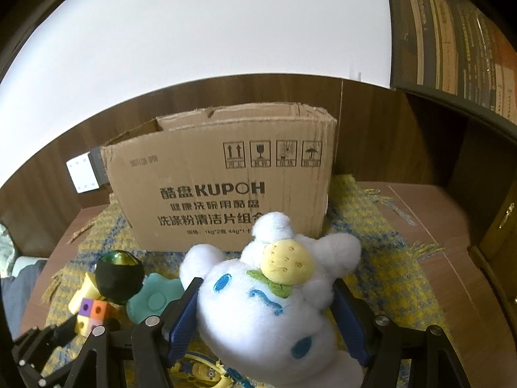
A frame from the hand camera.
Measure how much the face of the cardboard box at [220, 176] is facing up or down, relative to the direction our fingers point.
26° down
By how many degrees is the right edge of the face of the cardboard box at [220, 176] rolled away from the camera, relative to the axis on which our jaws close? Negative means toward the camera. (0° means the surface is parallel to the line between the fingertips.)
1
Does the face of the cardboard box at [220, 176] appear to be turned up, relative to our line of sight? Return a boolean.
false
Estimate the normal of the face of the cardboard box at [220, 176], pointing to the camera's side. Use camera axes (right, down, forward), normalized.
[-0.02, 0.52, -0.85]
